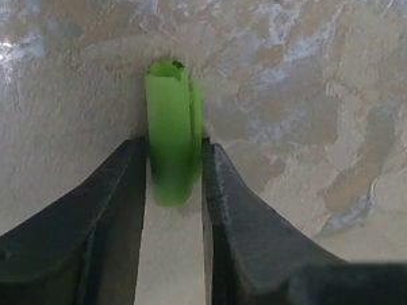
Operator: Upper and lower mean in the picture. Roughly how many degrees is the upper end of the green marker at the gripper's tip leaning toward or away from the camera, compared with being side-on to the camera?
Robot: toward by 32°
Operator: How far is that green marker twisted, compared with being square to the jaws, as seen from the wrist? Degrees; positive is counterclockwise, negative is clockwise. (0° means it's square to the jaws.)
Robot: 1
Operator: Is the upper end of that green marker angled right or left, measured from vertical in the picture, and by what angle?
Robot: left by 2°
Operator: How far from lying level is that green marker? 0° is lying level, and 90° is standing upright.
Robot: 4°
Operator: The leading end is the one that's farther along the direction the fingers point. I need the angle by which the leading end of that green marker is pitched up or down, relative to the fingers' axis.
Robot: up by 66°
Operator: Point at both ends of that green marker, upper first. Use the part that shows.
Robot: 171,60 and 176,205
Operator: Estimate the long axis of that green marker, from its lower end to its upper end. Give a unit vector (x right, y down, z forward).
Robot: x=-0.01, y=-0.83, z=-0.56
